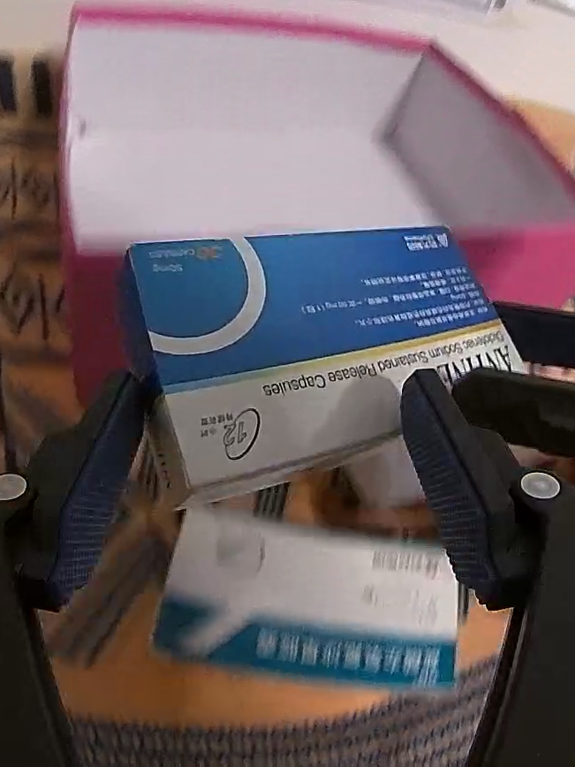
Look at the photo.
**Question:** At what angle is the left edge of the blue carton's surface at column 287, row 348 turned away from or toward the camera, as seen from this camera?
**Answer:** Toward by 20°

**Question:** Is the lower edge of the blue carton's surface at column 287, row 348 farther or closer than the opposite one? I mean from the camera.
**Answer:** Closer

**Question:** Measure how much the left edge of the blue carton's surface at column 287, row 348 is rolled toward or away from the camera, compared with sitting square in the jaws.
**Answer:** Toward by 16°

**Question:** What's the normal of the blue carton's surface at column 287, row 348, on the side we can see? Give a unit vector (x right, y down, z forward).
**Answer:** [0.31, -0.39, -0.87]

